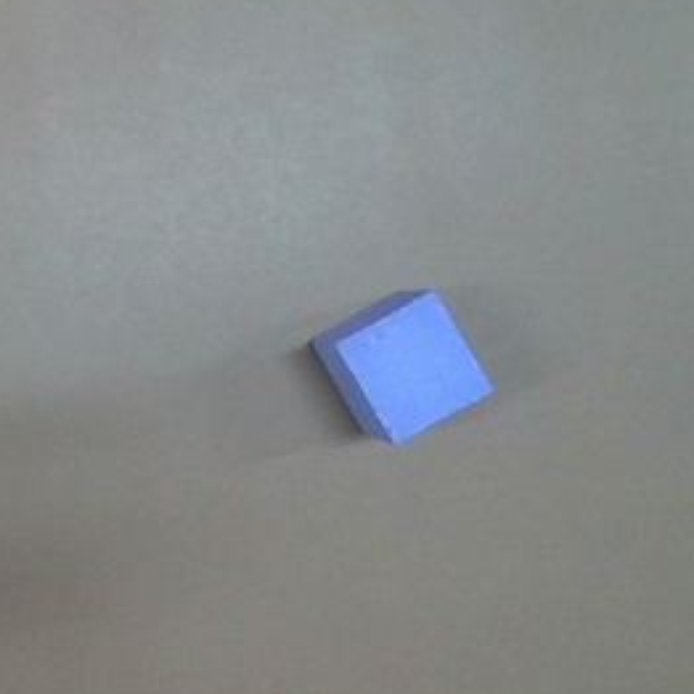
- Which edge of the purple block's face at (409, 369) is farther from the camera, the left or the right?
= right
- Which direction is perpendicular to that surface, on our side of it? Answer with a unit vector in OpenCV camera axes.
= x=0.24, y=0.01, z=-0.97
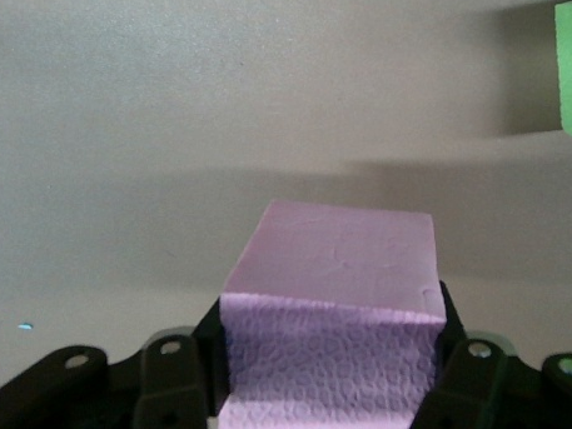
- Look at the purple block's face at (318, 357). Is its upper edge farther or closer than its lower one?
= closer
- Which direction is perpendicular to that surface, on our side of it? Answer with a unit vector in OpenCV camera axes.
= x=-0.17, y=0.39, z=-0.90
